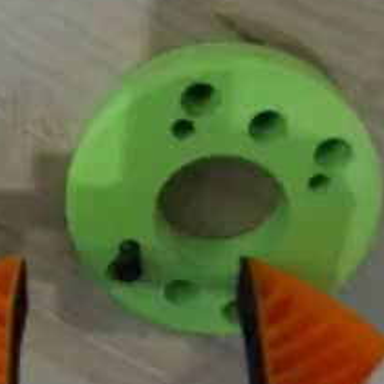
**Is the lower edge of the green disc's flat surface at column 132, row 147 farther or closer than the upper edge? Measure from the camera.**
farther

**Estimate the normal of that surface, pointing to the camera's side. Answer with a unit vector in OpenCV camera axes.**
(0.01, 0.45, -0.90)

